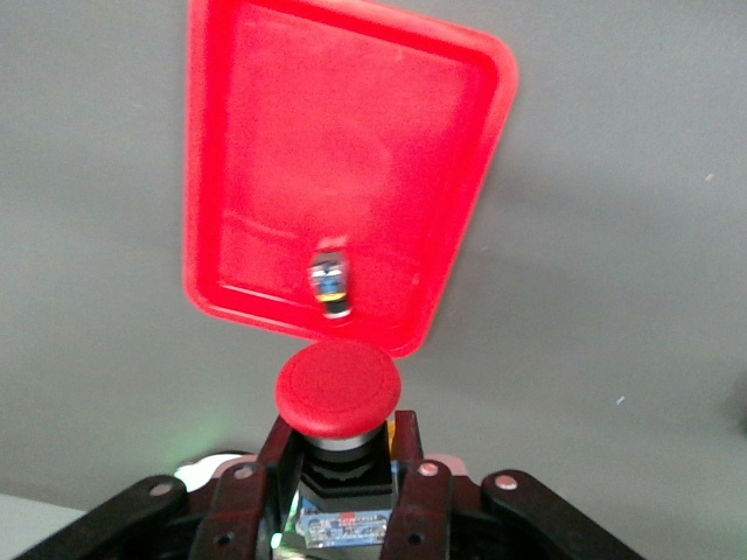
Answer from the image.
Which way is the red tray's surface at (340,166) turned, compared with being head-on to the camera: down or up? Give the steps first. Normal (right, down, forward): x=-0.10, y=0.50, z=-0.86
Result: Down.
